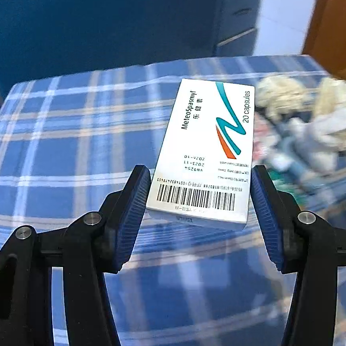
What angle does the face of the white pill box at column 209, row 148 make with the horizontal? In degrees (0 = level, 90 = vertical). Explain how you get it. Normal (right, down, forward): [-0.11, -0.40, -0.91]
Up: [0.00, -0.55, -0.84]
Result: 11 degrees
